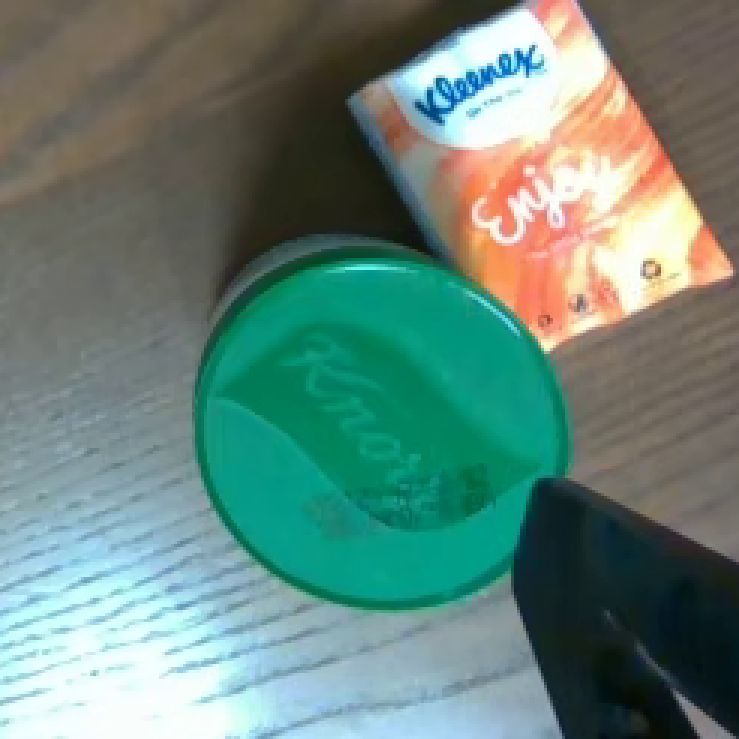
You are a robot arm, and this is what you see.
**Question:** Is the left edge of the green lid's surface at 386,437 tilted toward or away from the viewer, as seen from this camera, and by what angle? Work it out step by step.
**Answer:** Normal (right, down, forward): (0.11, 0.17, -0.98)
Result: 7 degrees toward

